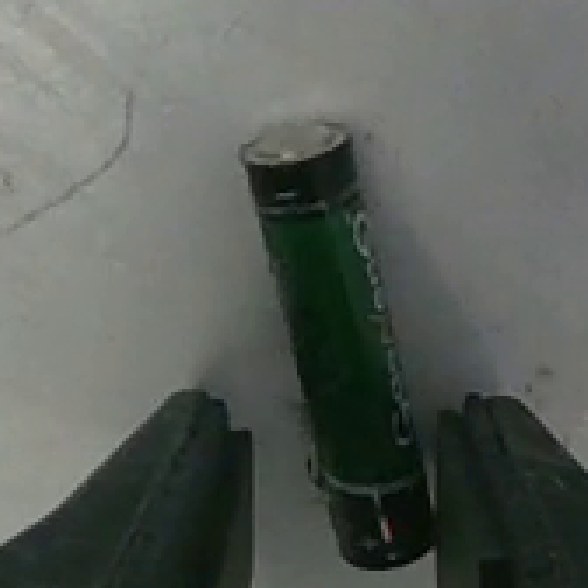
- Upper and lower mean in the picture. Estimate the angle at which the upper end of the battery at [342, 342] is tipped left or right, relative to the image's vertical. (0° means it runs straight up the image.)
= 13 deg left.
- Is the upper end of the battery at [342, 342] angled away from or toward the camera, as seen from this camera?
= Toward the camera.
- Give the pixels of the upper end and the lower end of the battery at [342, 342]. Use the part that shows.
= [291, 121] and [393, 566]
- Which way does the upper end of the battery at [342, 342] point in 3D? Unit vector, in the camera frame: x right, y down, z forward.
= x=-0.22, y=-0.90, z=-0.37
